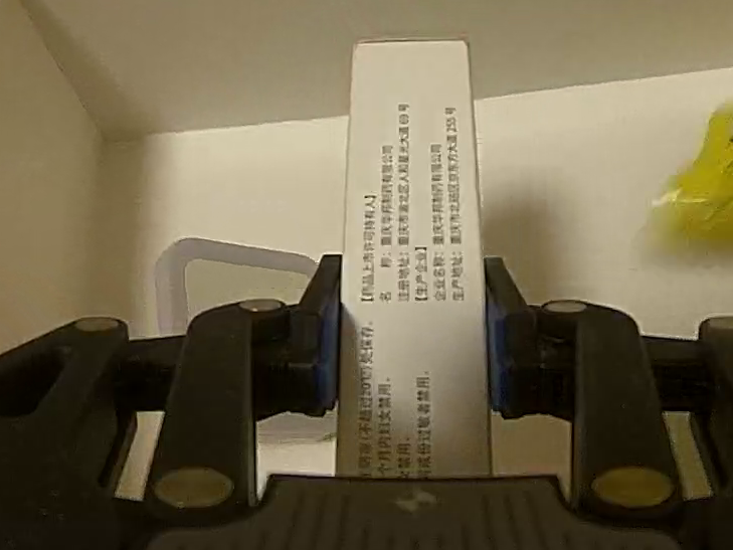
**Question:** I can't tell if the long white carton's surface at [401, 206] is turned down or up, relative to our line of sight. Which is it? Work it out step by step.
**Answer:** Normal (right, down, forward): x=-0.06, y=-0.40, z=-0.92
Result: Up.

